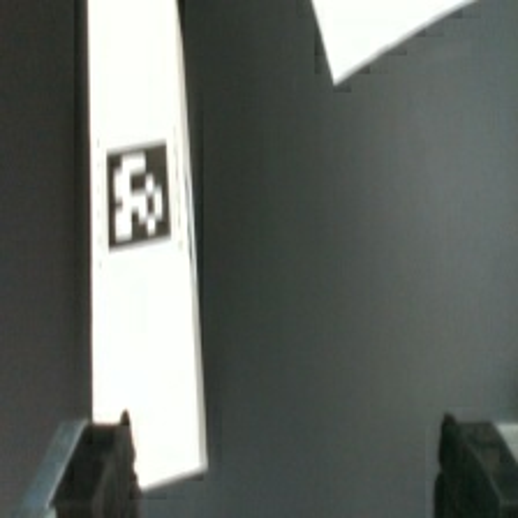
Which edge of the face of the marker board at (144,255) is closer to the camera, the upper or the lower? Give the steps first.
Normal (right, down, forward): x=0.06, y=-0.31, z=-0.95
Result: lower
